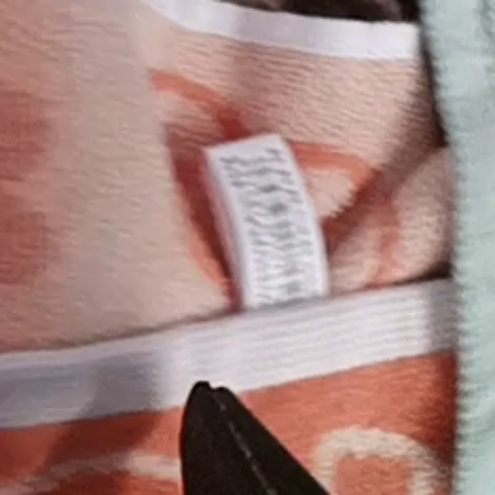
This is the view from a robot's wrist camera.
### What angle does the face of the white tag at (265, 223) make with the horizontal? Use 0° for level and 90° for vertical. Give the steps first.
Normal (right, down, forward): (0.37, -0.04, -0.93)
Up: (0.24, 0.27, -0.93)
Result: 19 degrees

